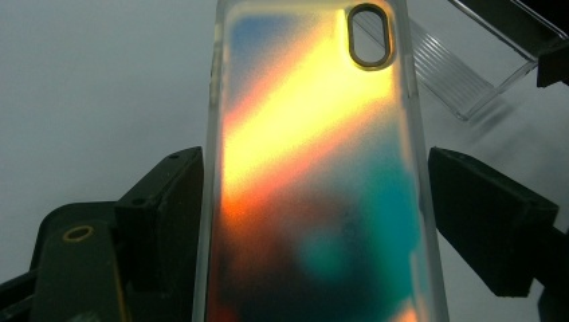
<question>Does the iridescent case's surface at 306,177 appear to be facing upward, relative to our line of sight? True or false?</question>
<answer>true</answer>
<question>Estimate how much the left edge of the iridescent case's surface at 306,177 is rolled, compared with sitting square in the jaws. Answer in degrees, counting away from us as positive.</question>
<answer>3</answer>
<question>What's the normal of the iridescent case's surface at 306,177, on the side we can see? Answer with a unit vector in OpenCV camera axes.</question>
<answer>x=-0.06, y=-0.23, z=-0.97</answer>
